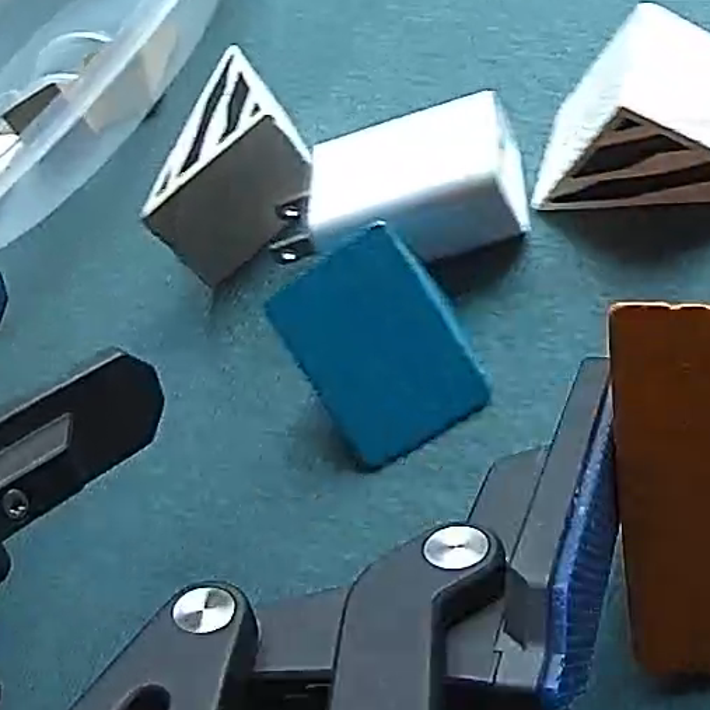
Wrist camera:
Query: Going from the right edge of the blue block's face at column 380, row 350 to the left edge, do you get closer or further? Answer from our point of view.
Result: further
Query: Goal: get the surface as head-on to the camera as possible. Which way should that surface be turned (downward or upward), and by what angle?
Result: turn it up by 13 deg
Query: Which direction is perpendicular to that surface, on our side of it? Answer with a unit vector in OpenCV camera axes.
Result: x=-0.21, y=0.22, z=-0.95
